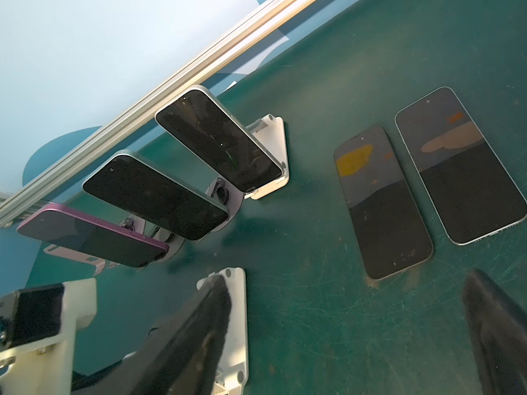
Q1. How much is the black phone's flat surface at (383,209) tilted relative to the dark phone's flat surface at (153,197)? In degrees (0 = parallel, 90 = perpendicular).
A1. 75°

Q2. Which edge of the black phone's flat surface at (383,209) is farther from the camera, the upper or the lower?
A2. The upper edge

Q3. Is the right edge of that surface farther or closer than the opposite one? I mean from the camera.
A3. Closer

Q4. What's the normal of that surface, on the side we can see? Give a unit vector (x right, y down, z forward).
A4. [-0.67, -0.26, -0.70]

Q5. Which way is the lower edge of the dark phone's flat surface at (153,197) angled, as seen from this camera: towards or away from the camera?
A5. Away from the camera

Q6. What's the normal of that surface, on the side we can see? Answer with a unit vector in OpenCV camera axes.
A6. [0.03, 0.74, -0.67]

